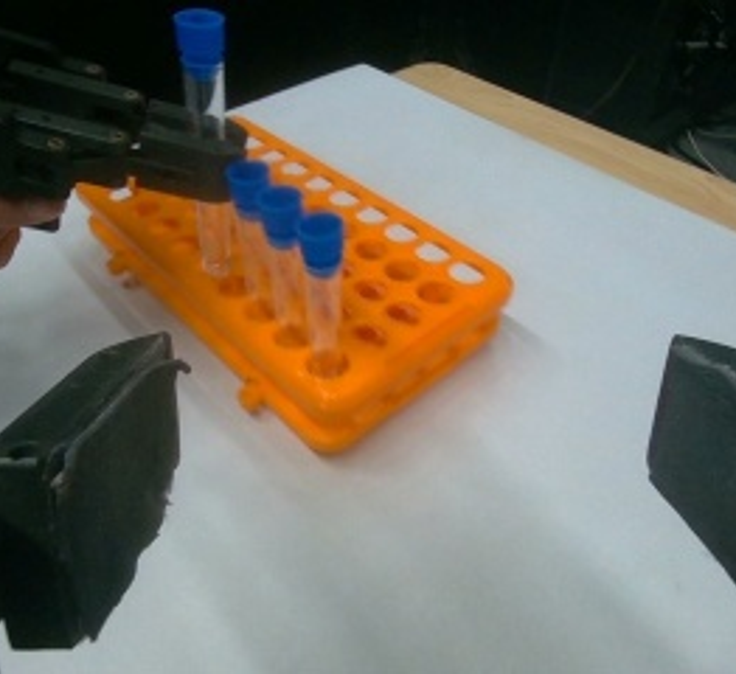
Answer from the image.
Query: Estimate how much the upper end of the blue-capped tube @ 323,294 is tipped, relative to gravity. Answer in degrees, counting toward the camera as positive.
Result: 4
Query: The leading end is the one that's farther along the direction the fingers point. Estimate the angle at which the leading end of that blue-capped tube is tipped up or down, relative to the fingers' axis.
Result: 59 degrees down
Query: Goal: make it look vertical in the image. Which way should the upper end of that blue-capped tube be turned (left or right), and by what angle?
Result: turn it 1 degree right
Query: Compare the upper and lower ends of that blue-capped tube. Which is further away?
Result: the lower end
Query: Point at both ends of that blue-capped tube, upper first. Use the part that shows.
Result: 321,212 and 325,375
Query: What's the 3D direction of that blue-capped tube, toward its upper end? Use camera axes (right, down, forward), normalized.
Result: [0.04, -0.66, -0.75]
